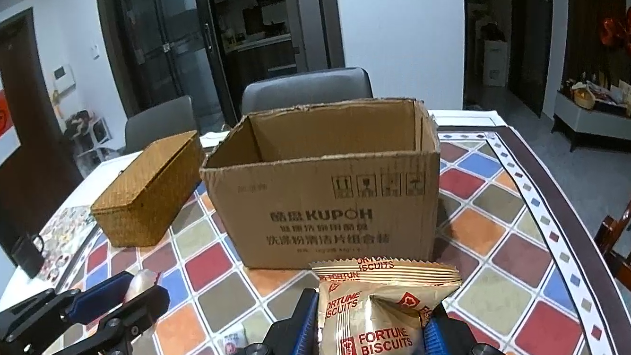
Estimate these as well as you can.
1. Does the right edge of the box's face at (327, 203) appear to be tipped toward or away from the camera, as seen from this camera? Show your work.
Normal (right, down, forward): x=-0.18, y=0.57, z=-0.80
Result: toward
